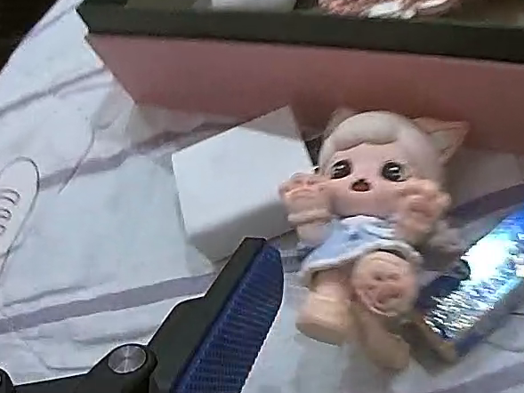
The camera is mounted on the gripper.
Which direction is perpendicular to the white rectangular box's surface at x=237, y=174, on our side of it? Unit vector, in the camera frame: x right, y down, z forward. x=-0.33, y=-0.50, z=-0.80
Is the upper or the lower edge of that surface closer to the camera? the lower edge
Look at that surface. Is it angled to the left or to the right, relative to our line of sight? to the left
